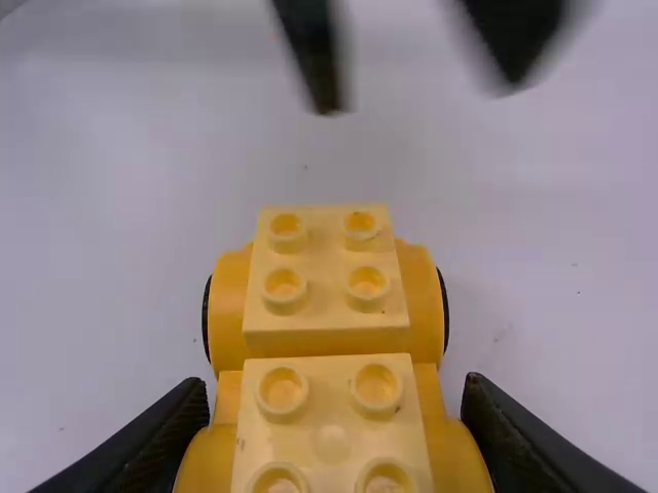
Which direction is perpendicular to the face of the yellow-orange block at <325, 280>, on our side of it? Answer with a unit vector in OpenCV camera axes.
x=0.03, y=-0.63, z=-0.78

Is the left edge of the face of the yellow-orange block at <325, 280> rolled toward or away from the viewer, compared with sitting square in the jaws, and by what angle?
3° toward the viewer

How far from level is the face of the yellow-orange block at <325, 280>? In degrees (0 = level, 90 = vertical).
4°

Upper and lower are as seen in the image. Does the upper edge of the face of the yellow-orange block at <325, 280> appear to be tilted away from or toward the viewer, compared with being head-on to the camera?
away from the viewer

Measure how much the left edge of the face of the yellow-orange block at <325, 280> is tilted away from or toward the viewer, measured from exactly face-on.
2° toward the viewer

